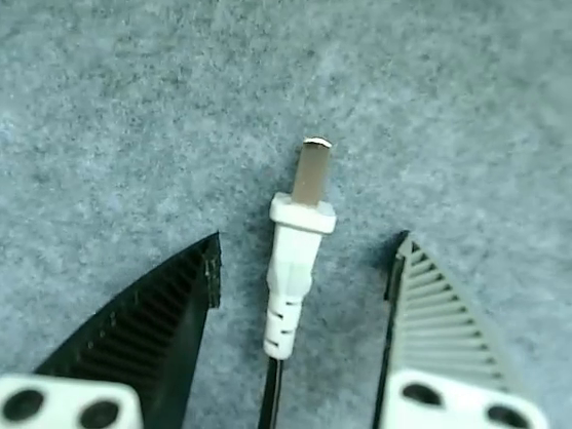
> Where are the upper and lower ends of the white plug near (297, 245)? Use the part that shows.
(317, 138) and (275, 358)
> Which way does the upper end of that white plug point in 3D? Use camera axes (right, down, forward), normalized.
(0.19, -0.98, -0.06)
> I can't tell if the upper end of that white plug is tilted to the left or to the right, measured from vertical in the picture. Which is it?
to the right
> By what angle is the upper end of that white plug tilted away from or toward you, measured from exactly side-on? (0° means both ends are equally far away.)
toward me by 7 degrees
